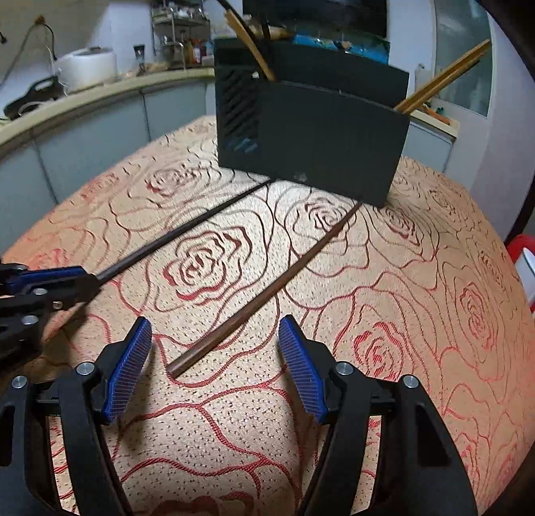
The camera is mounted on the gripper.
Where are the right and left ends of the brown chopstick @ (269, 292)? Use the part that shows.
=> (361, 202) and (168, 373)
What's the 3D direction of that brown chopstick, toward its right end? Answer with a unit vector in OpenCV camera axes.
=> [0.63, -0.48, 0.61]
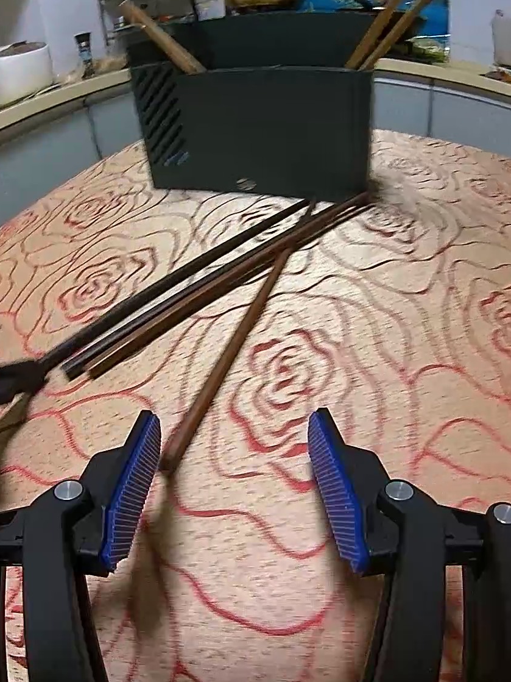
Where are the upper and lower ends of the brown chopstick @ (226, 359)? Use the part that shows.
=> (290, 246) and (162, 472)
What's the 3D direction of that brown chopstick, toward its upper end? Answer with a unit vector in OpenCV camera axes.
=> [0.35, -0.67, 0.65]
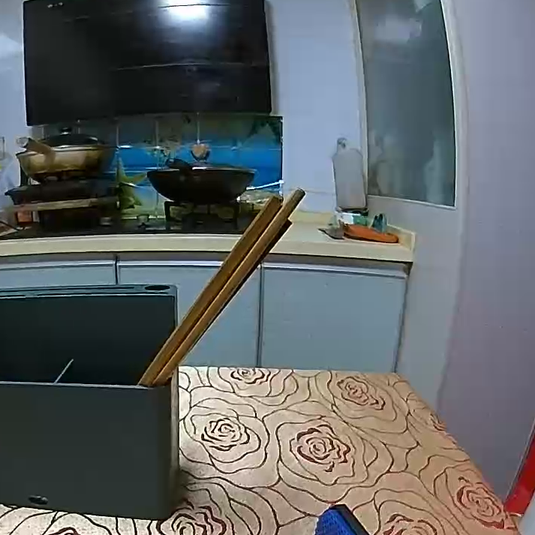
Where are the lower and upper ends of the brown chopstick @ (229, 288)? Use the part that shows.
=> (154, 387) and (303, 190)
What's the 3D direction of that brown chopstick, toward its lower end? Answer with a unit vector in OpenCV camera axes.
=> [-0.61, 0.78, 0.11]
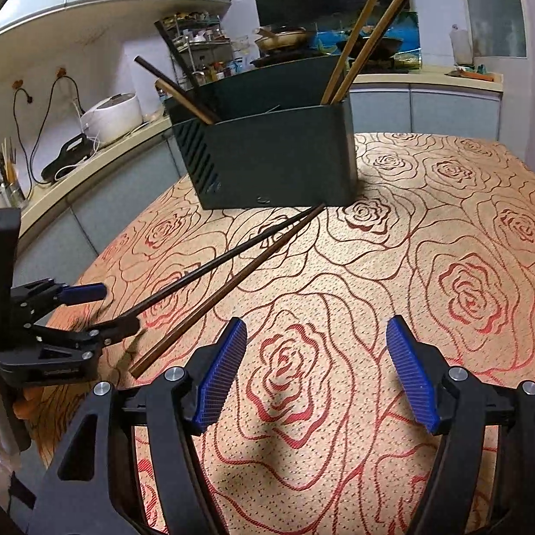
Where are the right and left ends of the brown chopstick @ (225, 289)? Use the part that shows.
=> (325, 206) and (131, 375)
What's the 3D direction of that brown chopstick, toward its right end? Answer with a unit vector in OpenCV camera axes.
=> [0.68, -0.60, 0.42]
